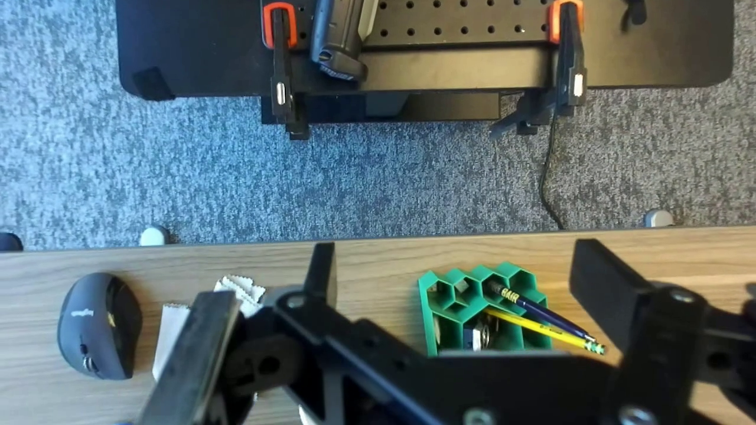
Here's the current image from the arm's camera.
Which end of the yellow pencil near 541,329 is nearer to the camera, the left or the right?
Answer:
Right.
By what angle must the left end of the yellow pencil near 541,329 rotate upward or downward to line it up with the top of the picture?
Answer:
Turn it down by 20 deg.
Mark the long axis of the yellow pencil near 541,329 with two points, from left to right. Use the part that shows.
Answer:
484,308 and 605,351
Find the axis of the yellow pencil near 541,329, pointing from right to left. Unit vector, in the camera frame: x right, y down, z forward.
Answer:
[-0.55, -0.09, 0.83]
